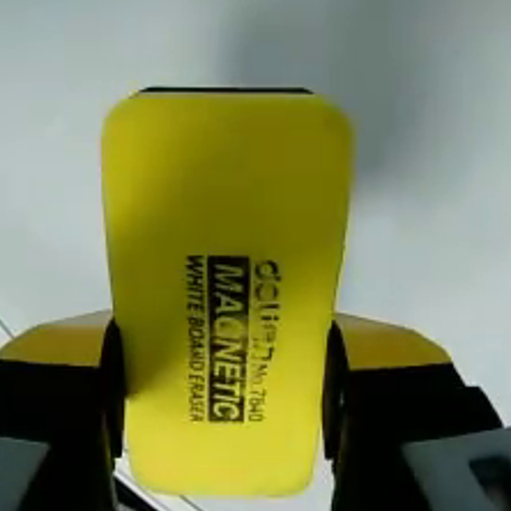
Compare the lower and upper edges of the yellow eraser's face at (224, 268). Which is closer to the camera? Upper.
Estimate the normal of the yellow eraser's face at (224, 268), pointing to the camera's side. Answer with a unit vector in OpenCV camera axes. [0.03, 0.35, -0.94]
